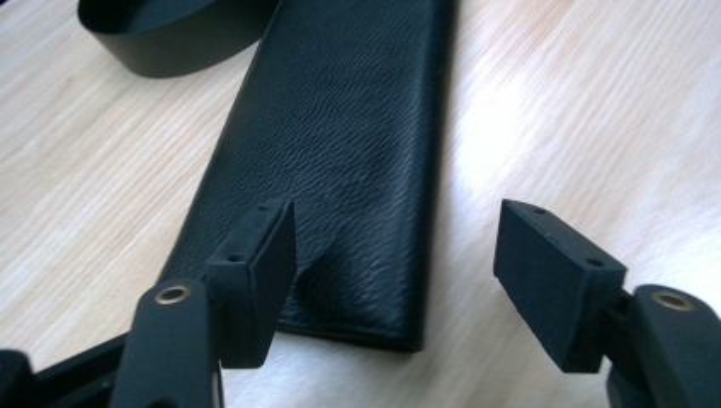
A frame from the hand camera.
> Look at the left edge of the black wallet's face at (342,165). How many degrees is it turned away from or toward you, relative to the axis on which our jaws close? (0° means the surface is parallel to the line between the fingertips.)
16 degrees away from me
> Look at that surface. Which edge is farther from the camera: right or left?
the left edge
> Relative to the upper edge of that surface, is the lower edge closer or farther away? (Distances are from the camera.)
closer
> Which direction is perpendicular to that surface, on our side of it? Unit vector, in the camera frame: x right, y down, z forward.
[-0.28, -0.44, -0.85]
